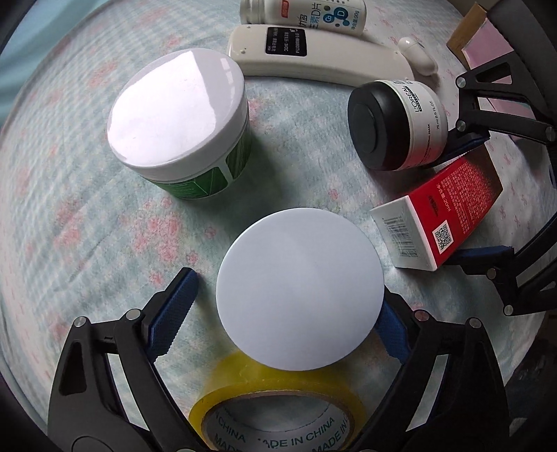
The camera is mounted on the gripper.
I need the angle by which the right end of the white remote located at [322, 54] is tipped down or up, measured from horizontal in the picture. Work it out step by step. Ends: right [414, 75]; left [227, 53]
Result: 7 degrees down.
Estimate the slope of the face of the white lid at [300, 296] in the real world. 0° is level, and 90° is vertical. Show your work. Normal (right, down, forward): [0.03, -0.09, -1.00]
Up: [0.05, -0.07, -1.00]
Result: 2 degrees.
